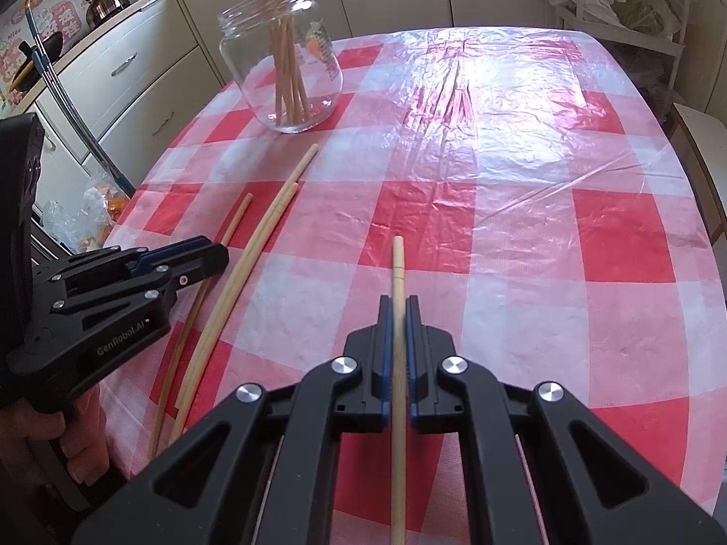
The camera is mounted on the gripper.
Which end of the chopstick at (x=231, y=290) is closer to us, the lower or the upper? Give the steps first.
Ends: lower (x=171, y=445); upper (x=317, y=145)
Axis, upper to lower (right, down, forward): [-0.34, 0.87, -0.37]
Result: lower
